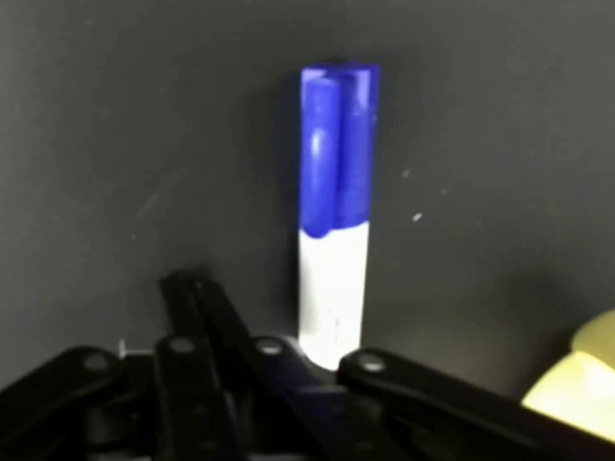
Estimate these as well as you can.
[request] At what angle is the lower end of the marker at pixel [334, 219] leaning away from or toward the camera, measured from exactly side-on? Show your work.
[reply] Ends: lower [327, 369]; upper [340, 64]
Axis, upper to lower (right, down, forward): (-0.01, 0.86, 0.51)
Result: 31 deg away from the camera
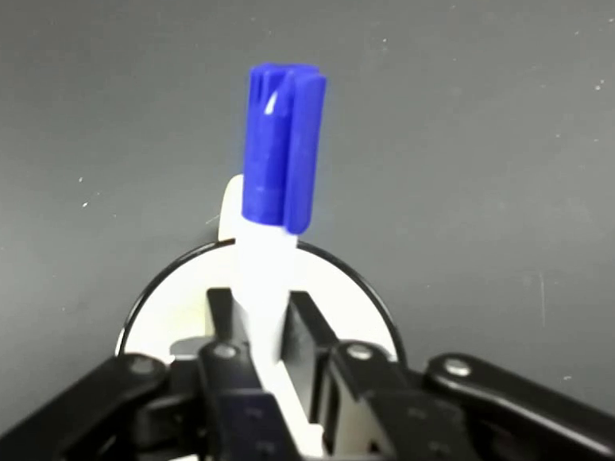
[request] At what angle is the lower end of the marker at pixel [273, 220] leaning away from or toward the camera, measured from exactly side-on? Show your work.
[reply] Ends: lower [254, 368]; upper [292, 64]
Axis, upper to lower (right, down, forward): (-0.13, 0.93, 0.35)
Result: 22 deg away from the camera
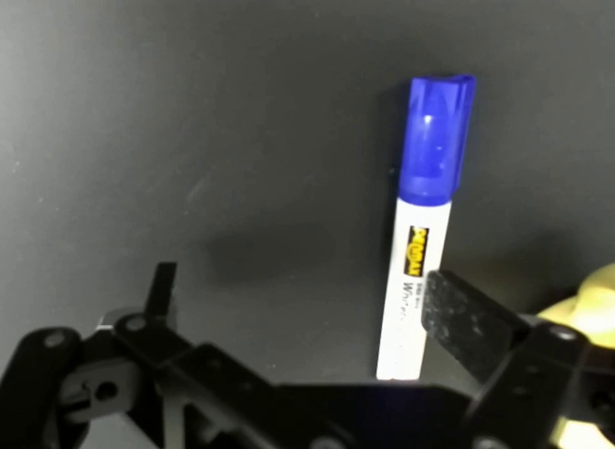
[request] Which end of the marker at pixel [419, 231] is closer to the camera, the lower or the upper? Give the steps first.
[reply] Ends: upper [449, 74]; lower [390, 382]
Axis, lower to upper (right, down, forward): (0.05, -0.87, -0.48)
Result: the upper end
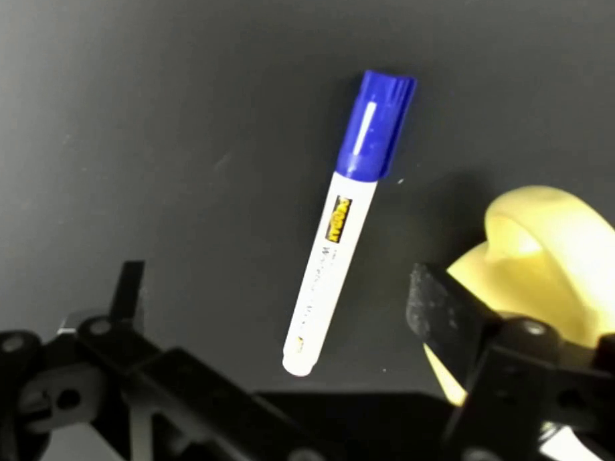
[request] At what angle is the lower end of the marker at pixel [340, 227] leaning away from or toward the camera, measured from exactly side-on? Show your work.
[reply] Ends: lower [294, 374]; upper [388, 73]
Axis, upper to lower (right, down, forward): (-0.24, 0.88, 0.42)
Result: 26 deg away from the camera
